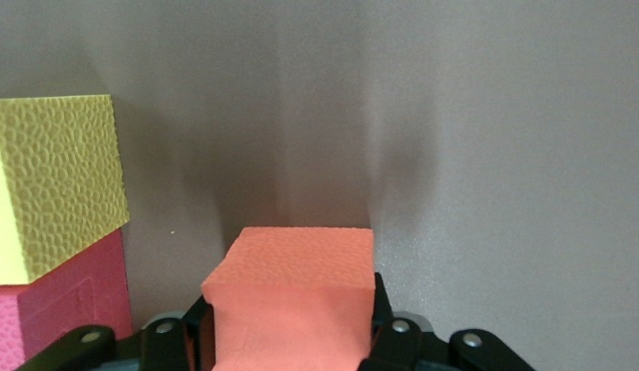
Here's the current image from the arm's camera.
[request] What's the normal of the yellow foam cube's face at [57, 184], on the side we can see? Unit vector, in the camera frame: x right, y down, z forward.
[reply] x=0.99, y=-0.04, z=-0.10
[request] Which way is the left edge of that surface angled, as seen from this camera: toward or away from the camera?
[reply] toward the camera
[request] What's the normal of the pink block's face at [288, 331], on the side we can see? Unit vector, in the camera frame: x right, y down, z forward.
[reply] x=-0.09, y=0.23, z=-0.97
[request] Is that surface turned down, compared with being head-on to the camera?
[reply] yes
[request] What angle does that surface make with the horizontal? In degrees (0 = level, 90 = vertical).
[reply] 2°
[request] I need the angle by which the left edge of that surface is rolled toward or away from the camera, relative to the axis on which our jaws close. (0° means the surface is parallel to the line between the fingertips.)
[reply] 4° away from the camera
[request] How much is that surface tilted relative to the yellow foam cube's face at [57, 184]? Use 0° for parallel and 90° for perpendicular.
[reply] 90°
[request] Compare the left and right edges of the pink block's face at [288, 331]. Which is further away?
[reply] the left edge
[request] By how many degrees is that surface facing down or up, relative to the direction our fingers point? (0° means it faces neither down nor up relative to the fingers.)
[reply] 4° down
